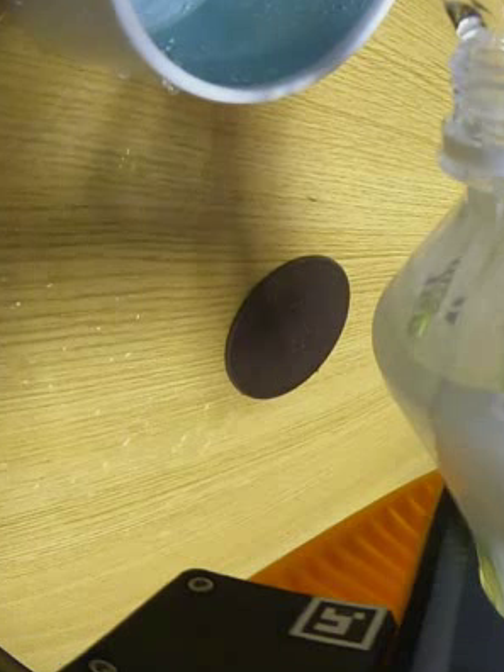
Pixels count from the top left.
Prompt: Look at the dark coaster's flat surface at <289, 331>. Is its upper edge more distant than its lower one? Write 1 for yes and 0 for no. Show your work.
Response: Normal (right, down, forward): x=0.63, y=0.45, z=-0.64
Result: 0

